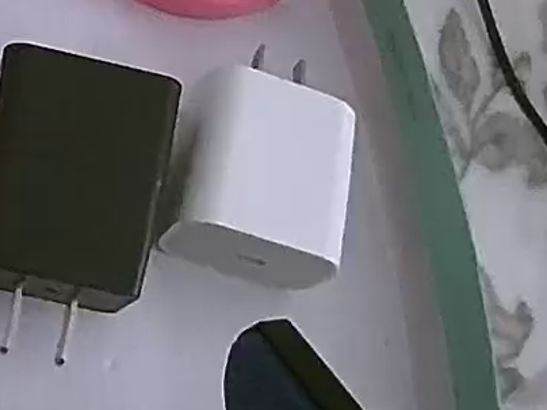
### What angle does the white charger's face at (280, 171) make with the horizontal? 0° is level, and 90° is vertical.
1°

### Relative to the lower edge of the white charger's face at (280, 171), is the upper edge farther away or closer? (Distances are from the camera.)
farther away

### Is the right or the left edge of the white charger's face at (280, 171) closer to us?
left

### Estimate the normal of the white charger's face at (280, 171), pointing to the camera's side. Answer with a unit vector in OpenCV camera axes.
[0.41, -0.30, -0.86]

